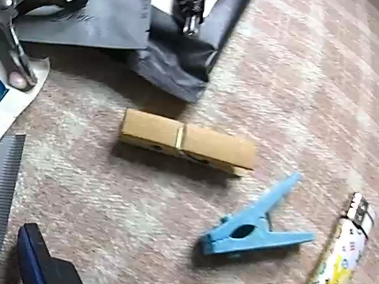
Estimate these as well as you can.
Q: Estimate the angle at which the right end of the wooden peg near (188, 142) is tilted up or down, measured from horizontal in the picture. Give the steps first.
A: Ends: right (255, 163); left (120, 124)
Result: Down by 16°
